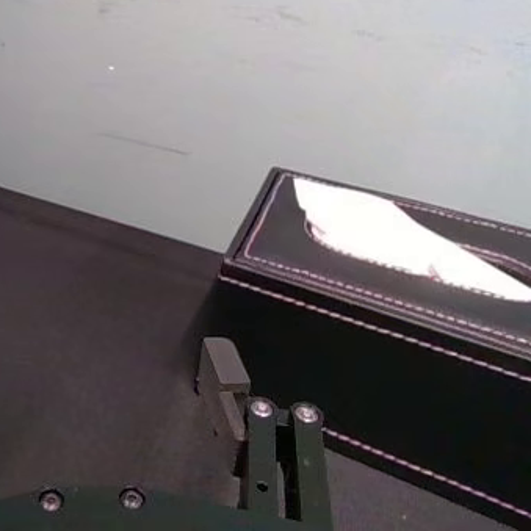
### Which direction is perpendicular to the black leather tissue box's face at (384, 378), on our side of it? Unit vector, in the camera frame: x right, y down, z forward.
(-0.22, 0.52, -0.82)

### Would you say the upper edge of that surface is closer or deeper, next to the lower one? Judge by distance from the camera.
Closer.

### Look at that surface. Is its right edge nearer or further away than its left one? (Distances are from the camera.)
Nearer.

